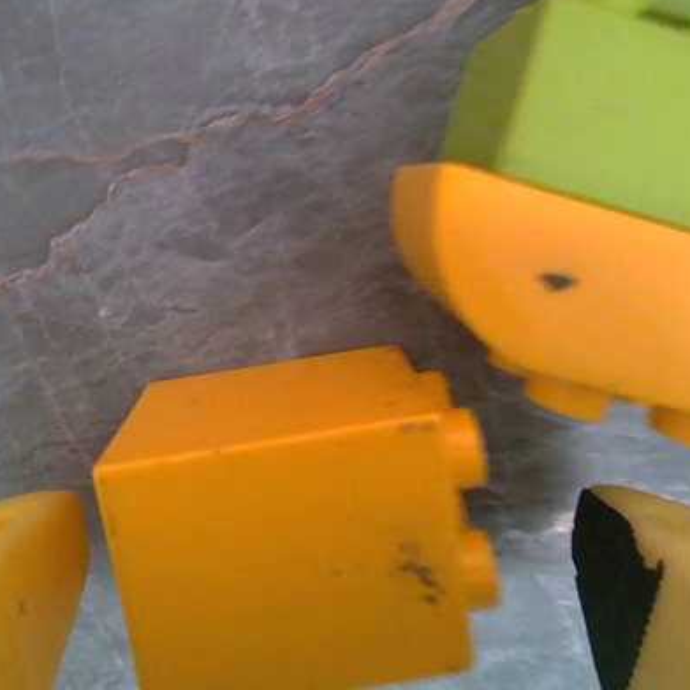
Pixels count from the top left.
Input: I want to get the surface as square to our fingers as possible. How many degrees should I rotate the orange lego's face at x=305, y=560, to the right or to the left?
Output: turn it 4 degrees to the left
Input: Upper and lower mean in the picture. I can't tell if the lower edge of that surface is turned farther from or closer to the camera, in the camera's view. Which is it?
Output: farther from the camera
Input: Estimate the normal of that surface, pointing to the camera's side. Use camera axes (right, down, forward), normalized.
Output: (0.09, 0.20, -0.98)
